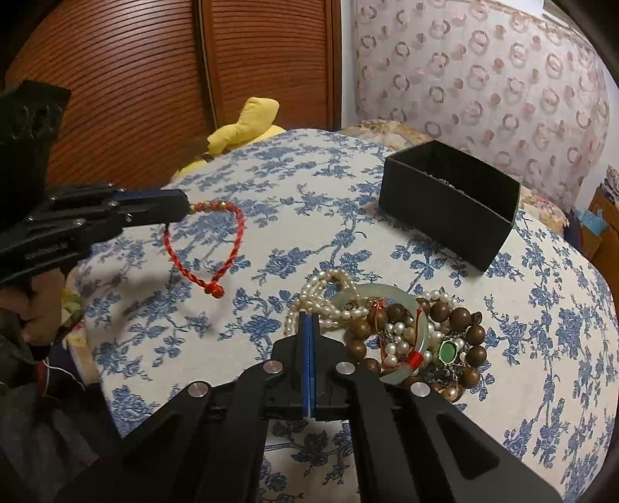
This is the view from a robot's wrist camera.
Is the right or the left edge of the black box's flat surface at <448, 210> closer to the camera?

Right

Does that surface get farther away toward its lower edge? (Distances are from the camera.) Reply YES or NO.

YES

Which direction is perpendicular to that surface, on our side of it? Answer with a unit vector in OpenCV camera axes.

[-0.74, 0.51, -0.44]

